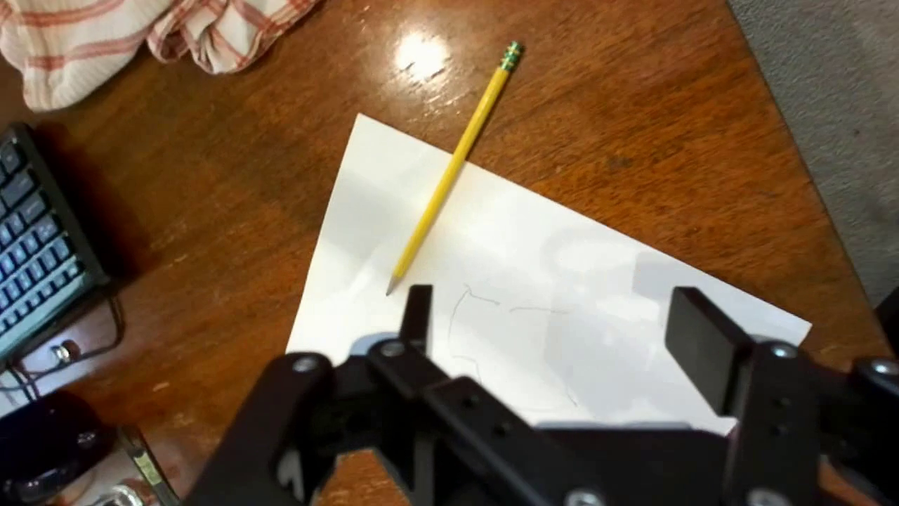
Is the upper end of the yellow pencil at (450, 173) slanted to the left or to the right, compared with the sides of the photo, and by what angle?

To the right by 27 degrees

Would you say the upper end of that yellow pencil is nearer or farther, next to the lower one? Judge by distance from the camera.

Nearer

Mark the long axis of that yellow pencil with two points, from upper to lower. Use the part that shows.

(517, 42) and (388, 295)

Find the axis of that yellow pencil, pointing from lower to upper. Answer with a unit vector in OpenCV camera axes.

(0.45, -0.81, -0.37)

